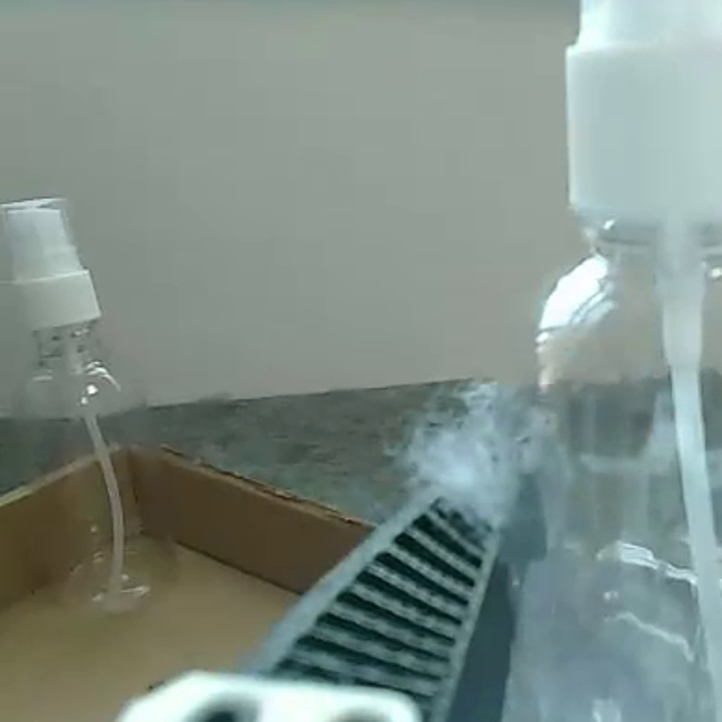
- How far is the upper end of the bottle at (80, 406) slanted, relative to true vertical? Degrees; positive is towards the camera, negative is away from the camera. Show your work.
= Ends: upper (39, 199); lower (121, 610)
Axis, lower to upper (right, down, forward): x=-0.07, y=-0.92, z=-0.39
Up: x=-0.06, y=-0.90, z=-0.43
Result: -3
